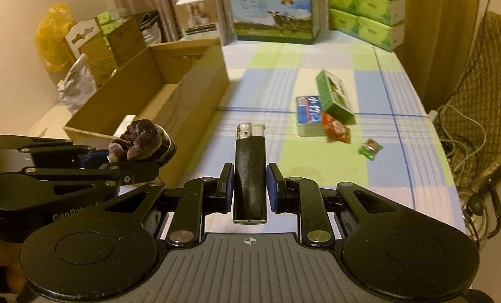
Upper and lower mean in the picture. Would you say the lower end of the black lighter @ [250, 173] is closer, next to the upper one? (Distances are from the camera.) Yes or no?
Yes.
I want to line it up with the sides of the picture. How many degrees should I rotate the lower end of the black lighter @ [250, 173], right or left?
Turn it 1° right.
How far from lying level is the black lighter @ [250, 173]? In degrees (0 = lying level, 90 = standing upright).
11°.
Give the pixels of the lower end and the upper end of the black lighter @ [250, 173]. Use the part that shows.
[249, 224] and [251, 122]
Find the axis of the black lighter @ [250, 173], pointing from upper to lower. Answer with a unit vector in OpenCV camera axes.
x=-0.02, y=0.87, z=-0.48
